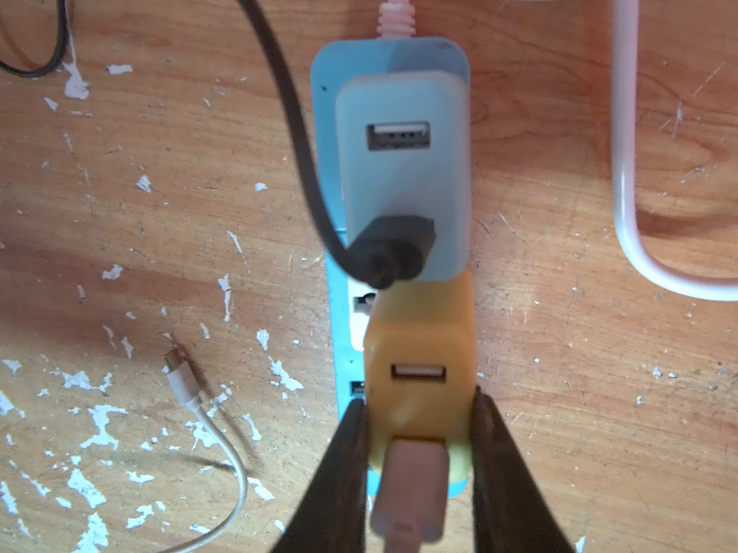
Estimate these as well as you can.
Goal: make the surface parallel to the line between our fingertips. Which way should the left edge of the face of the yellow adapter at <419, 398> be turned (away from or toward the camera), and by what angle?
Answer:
Turn it toward the camera by 4°.
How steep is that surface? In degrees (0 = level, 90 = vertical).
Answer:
6°.
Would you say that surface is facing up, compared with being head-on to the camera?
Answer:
No.
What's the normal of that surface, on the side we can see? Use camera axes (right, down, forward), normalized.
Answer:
[-0.21, 0.31, -0.92]
